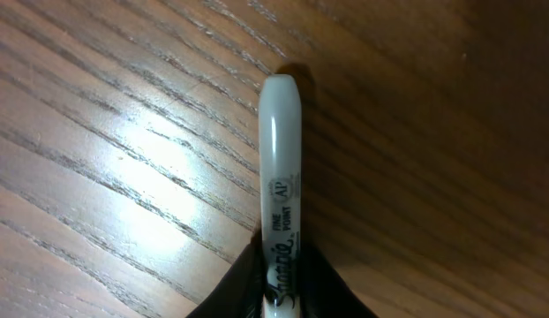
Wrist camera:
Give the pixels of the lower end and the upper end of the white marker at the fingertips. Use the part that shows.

(280, 317) and (280, 75)

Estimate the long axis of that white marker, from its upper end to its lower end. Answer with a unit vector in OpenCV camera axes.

[0.01, 0.97, 0.25]

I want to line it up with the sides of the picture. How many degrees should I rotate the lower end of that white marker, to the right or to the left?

0°

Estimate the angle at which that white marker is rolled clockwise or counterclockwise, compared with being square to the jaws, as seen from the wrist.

0°

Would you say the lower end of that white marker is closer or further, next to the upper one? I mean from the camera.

Further

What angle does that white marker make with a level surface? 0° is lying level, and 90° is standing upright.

8°

